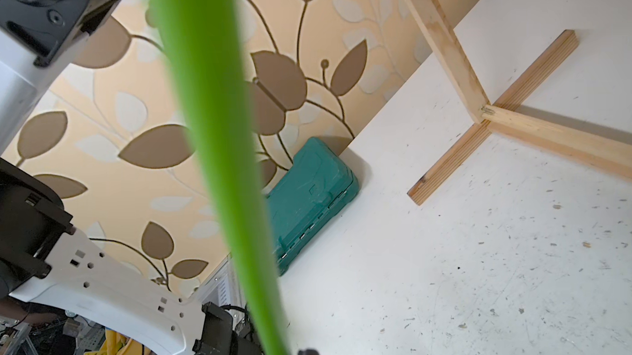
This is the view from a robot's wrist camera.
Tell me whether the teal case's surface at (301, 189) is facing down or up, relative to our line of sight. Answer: up
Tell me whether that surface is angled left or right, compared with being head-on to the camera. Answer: left
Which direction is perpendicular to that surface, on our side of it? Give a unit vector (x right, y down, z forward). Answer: x=-0.66, y=-0.53, z=-0.53
